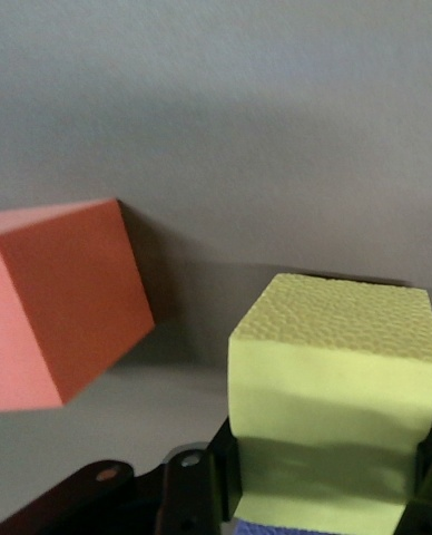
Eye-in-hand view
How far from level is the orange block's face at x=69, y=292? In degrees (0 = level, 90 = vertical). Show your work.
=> Normal (right, down, forward): [0.90, -0.11, -0.42]
Up: [-0.36, 0.33, -0.87]
Result: 89°
